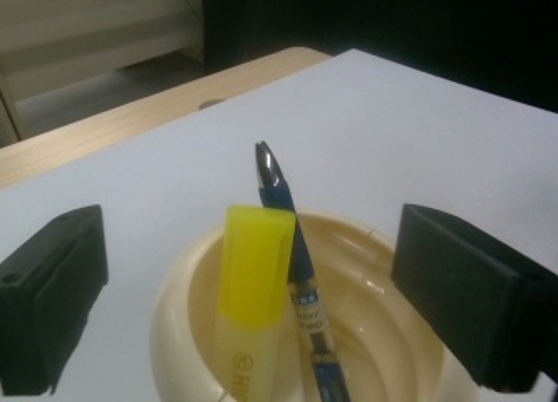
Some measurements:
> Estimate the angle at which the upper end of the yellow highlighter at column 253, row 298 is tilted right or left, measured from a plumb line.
Left by 2°
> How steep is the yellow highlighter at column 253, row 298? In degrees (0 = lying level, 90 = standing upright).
58°
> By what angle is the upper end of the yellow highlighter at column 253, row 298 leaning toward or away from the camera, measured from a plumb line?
Away from the camera by 32°
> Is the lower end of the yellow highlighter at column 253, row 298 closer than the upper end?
No
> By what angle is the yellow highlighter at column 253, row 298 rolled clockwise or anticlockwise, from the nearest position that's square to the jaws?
Clockwise by 4°
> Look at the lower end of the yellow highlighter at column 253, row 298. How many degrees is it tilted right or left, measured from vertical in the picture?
Left by 6°
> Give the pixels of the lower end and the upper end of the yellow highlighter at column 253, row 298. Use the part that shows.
column 242, row 401 and column 262, row 207
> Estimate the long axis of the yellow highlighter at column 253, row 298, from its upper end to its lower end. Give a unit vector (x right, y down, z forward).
(-0.11, 0.98, 0.17)
